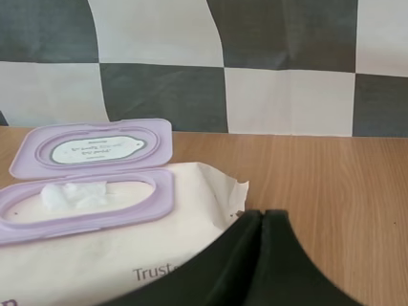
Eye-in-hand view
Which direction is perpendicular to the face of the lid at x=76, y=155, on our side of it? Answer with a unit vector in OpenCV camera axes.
x=0.00, y=-0.79, z=-0.61
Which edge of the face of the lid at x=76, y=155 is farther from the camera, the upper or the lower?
upper
